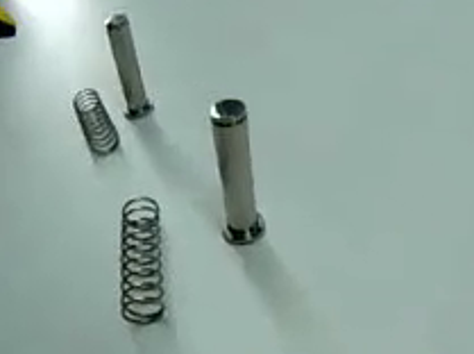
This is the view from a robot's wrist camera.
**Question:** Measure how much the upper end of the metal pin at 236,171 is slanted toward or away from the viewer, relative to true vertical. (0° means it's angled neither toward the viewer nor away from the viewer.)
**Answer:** 0 deg

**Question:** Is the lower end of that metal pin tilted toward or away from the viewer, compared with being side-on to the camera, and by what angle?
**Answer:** 42 deg away

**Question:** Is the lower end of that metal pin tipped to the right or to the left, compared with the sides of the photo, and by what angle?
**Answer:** 7 deg right

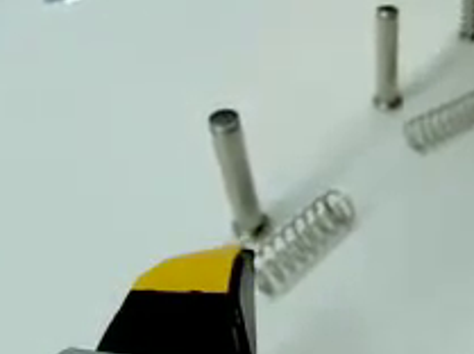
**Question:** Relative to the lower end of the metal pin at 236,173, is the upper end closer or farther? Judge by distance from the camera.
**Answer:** closer

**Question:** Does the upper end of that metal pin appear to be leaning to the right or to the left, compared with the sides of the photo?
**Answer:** left

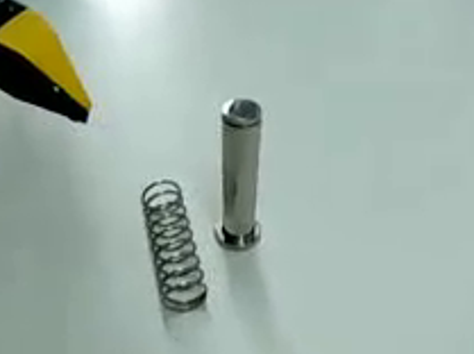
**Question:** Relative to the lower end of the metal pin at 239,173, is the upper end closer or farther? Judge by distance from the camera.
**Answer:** closer

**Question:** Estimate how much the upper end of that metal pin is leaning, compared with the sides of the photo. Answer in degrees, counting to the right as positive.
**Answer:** 1

